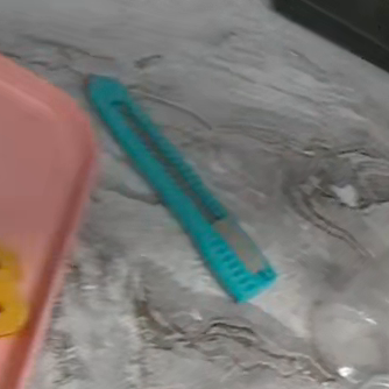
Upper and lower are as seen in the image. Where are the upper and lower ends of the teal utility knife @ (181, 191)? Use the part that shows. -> (91, 76) and (261, 292)
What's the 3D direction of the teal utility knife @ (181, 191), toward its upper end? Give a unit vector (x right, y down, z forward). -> [-0.59, -0.76, 0.28]
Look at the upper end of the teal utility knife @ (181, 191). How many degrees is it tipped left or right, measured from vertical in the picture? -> 38 degrees left
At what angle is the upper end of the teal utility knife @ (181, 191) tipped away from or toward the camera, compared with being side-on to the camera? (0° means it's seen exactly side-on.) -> 17 degrees away
